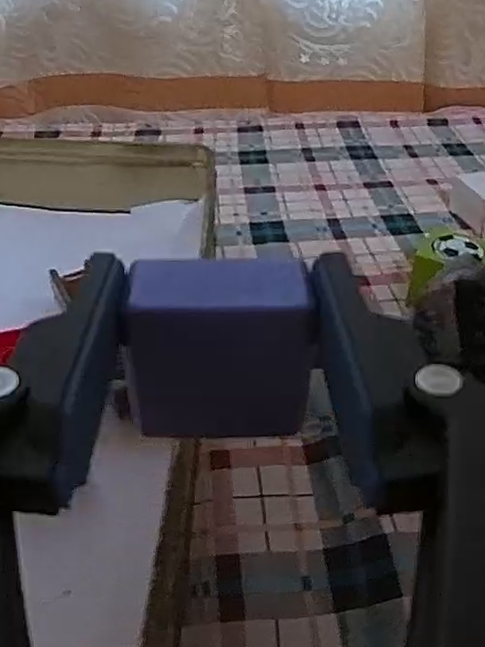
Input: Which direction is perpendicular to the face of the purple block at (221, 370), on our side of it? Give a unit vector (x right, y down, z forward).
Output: [0.00, 0.68, -0.73]
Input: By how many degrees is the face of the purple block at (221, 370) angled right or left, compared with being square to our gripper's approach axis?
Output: Left by 3°
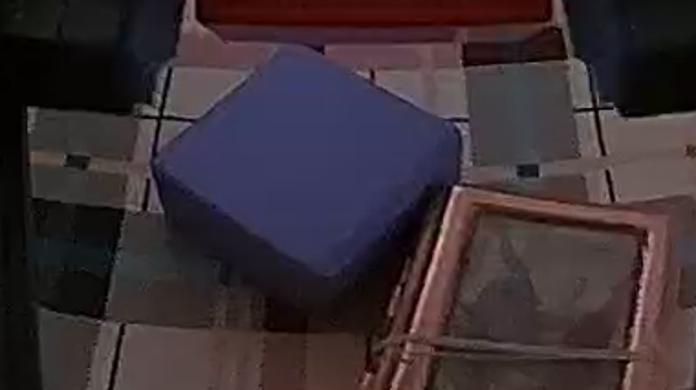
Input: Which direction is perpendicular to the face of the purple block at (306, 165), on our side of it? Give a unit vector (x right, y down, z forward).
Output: [-0.03, -0.52, -0.86]
